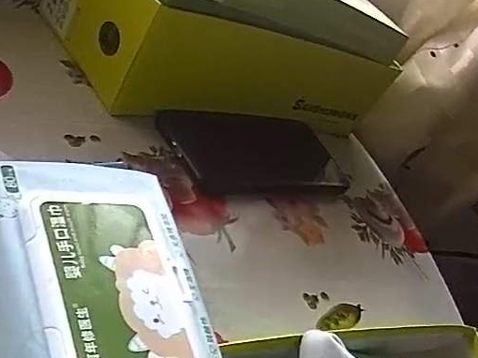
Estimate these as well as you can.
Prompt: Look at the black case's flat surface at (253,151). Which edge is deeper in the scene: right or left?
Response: The right edge.

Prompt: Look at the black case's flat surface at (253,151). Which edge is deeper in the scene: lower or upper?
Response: The upper edge.

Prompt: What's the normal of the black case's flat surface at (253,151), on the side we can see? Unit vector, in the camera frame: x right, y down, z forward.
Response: [0.50, -0.65, -0.57]

